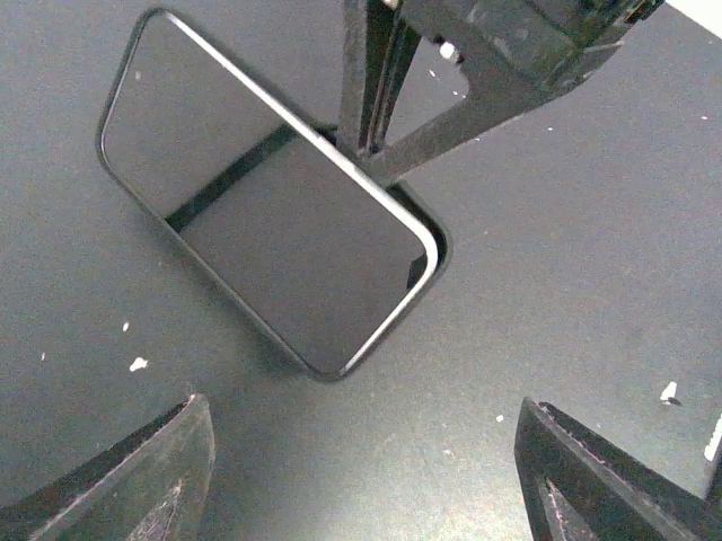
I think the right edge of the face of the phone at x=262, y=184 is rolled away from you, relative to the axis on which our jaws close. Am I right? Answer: No
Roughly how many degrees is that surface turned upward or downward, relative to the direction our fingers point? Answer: Up by 18 deg
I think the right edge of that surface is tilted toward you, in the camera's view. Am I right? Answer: Yes
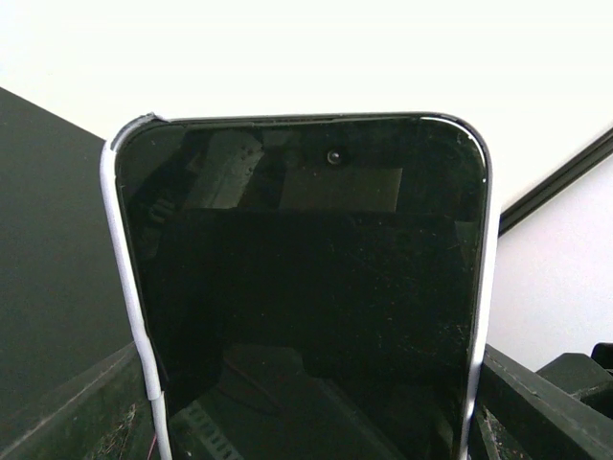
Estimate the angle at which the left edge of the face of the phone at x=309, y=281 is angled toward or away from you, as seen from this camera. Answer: Away by 6 deg
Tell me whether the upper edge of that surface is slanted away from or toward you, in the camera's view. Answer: Toward
